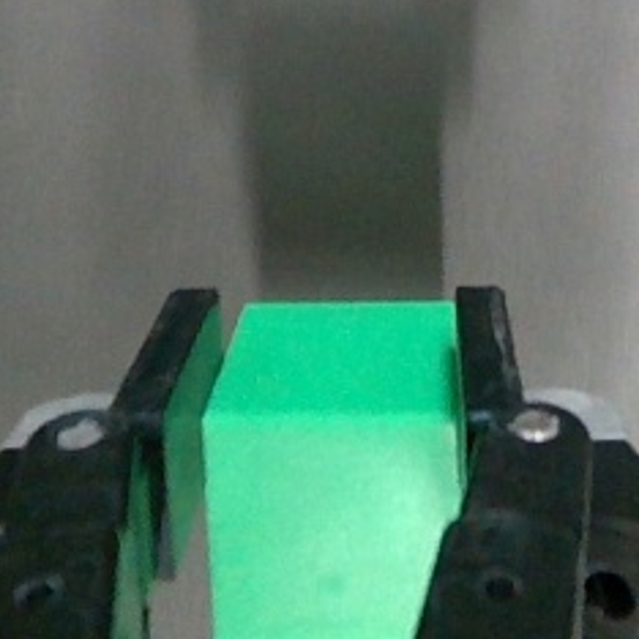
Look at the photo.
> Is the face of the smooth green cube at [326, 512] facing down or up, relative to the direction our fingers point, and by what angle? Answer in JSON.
{"direction": "down", "degrees": 2}
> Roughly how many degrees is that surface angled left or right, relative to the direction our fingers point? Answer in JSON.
{"direction": "left", "degrees": 2}
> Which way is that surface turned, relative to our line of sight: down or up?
Down.
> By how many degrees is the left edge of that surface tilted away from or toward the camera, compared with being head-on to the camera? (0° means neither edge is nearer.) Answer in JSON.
{"direction": "away", "degrees": 7}
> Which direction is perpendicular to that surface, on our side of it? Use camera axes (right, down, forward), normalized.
(-0.12, 0.40, -0.91)
